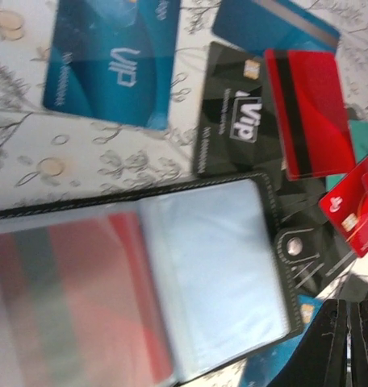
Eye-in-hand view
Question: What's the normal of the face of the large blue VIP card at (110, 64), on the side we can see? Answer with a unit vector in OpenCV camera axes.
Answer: x=0.15, y=-0.11, z=-0.98

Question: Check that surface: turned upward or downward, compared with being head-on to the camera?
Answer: up

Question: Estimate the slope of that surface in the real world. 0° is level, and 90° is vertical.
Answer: 0°

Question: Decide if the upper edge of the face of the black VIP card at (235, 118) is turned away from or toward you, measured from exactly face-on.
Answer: away

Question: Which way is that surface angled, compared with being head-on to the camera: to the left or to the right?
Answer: right

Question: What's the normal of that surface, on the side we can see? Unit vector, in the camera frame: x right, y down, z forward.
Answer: x=0.15, y=-0.12, z=-0.98

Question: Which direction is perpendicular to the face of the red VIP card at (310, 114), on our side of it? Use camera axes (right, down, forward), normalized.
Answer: x=0.11, y=-0.11, z=-0.99

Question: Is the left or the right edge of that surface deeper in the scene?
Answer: right

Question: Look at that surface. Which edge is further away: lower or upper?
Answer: upper

